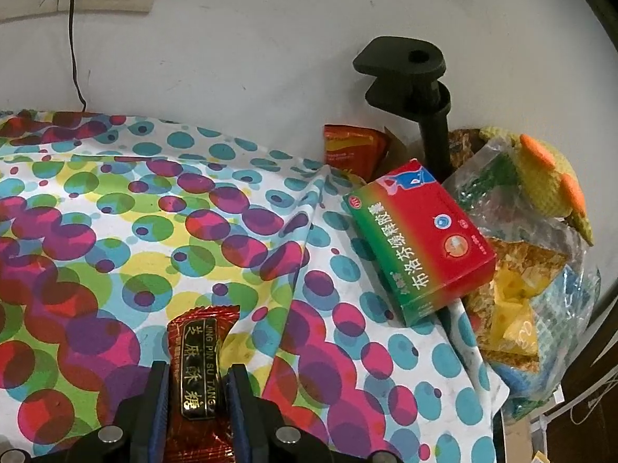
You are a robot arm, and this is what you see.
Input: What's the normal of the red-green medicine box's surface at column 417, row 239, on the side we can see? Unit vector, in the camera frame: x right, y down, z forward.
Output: (-0.39, -0.60, -0.70)
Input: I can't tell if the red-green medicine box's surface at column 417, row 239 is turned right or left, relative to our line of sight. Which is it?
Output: Left
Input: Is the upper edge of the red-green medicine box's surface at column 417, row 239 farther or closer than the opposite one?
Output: Farther
